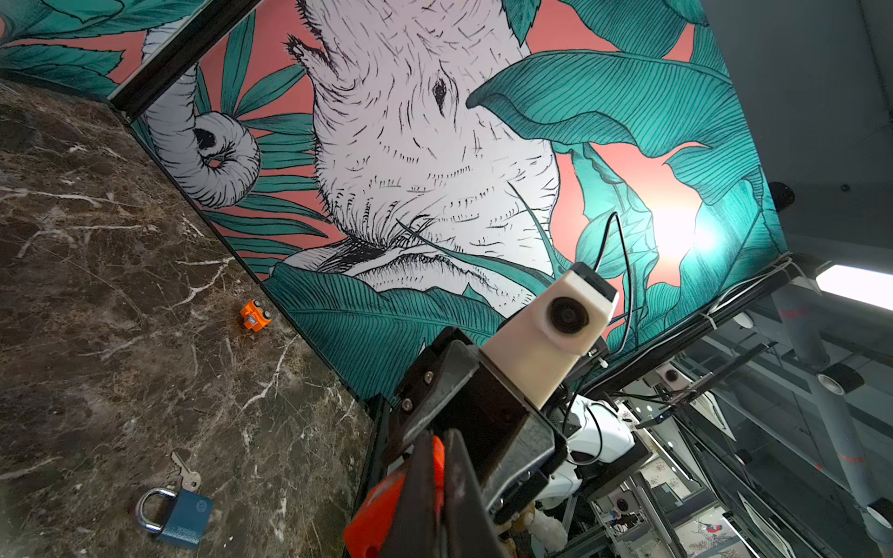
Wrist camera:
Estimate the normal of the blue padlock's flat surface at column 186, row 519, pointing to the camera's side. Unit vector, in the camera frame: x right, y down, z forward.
x=0.81, y=-0.56, z=-0.18
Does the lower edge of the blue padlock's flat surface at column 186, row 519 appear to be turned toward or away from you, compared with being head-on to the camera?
Toward.
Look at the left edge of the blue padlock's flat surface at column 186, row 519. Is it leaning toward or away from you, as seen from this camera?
Toward.
